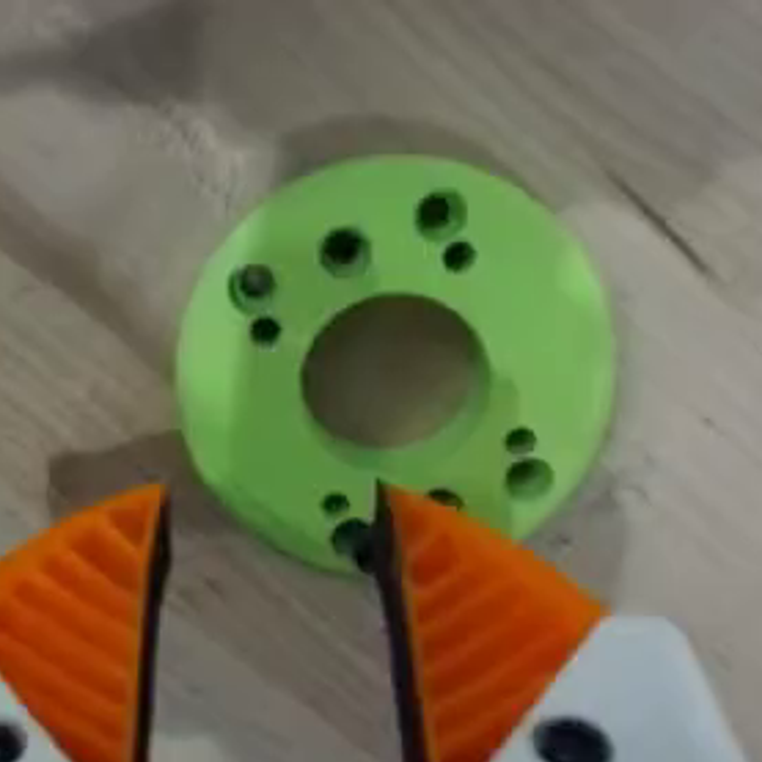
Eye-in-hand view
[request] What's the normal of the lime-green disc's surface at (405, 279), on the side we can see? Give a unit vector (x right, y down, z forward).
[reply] x=0.08, y=0.27, z=-0.96
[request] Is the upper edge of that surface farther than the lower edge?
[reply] no
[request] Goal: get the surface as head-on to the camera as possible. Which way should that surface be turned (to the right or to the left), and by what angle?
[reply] turn it to the left by 6°
